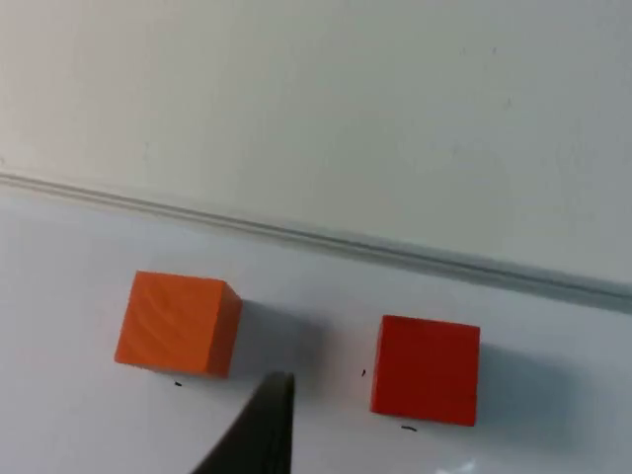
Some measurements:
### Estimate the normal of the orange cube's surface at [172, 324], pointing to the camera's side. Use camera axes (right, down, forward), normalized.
(-0.10, -0.32, -0.94)

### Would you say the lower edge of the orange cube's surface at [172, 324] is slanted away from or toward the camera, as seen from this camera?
toward

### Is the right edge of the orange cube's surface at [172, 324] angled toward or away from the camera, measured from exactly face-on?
toward

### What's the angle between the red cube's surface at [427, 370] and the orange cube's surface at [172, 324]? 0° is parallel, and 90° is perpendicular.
3°

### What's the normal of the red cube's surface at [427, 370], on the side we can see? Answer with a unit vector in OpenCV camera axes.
(-0.09, -0.28, -0.96)

